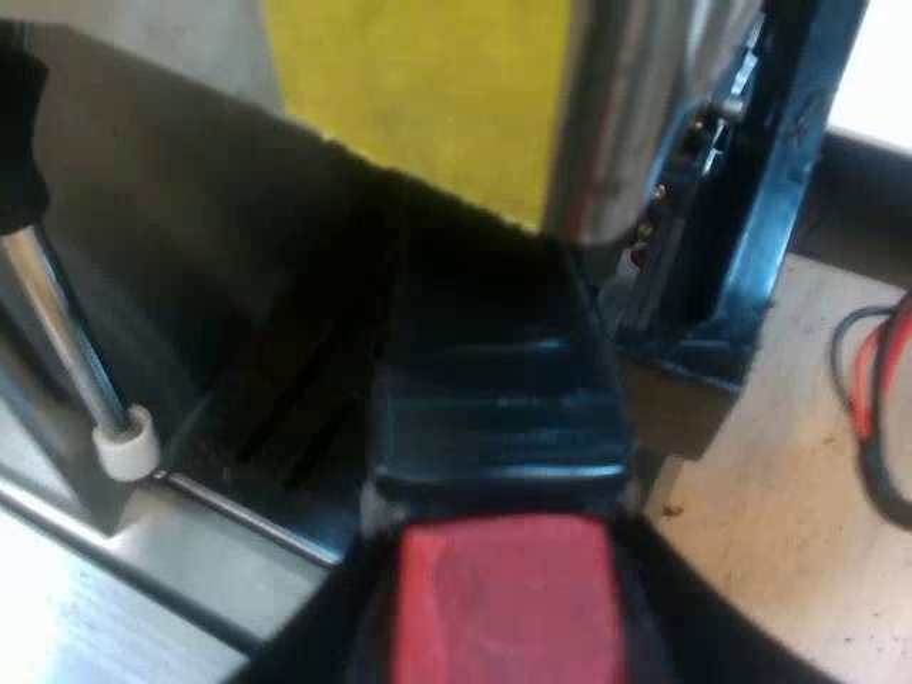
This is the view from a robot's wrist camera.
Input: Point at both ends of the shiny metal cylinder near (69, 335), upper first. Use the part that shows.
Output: (19, 230) and (117, 435)
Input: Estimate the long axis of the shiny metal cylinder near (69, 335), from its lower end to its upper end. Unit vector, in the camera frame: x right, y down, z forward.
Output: [0.06, -0.61, -0.79]
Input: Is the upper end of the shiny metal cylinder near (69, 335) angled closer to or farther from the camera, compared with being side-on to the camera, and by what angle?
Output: 49° closer to the camera.
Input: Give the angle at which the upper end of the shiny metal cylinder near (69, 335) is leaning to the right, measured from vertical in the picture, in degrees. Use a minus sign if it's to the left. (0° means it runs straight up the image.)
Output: -25
